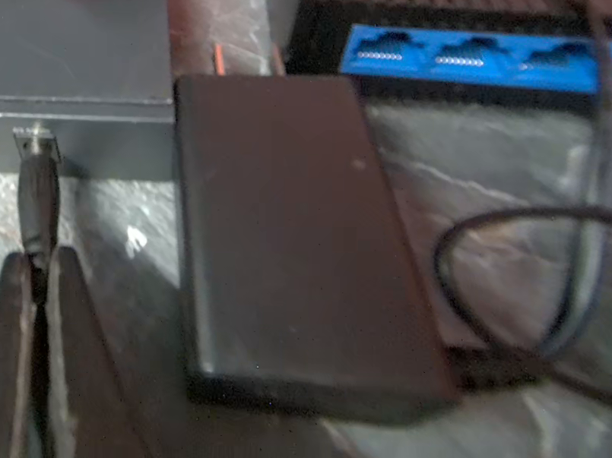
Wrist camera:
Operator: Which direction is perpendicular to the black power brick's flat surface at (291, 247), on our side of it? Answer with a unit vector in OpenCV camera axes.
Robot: (0.23, -0.37, -0.90)
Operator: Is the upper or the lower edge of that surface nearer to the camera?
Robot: Lower
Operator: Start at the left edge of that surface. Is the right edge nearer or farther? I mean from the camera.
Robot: Farther
